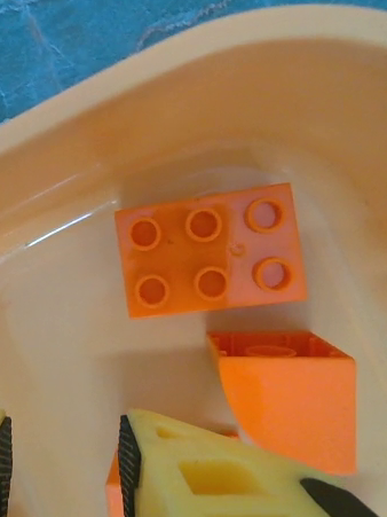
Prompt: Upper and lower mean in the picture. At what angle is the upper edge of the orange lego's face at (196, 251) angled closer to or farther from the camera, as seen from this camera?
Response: closer to the camera by 3°

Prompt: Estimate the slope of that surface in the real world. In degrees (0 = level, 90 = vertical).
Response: 2°

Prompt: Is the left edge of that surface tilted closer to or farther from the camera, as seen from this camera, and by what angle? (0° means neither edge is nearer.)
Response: closer to the camera by 2°

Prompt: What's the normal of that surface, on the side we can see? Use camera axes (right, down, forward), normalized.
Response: (0.03, 0.06, -1.00)

